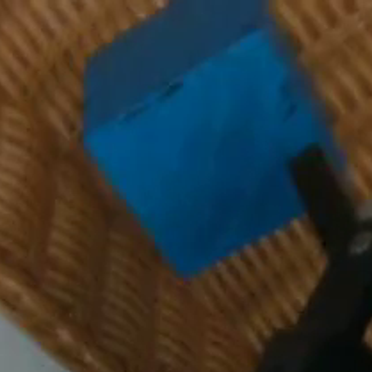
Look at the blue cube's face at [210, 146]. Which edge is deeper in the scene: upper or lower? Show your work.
Normal (right, down, forward): (0.02, 0.48, -0.88)
Result: lower

